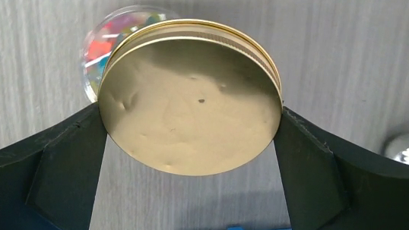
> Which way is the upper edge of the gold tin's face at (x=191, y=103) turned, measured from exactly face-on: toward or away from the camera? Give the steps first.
Normal (right, down, forward): [-0.02, 0.57, -0.82]
Result: toward
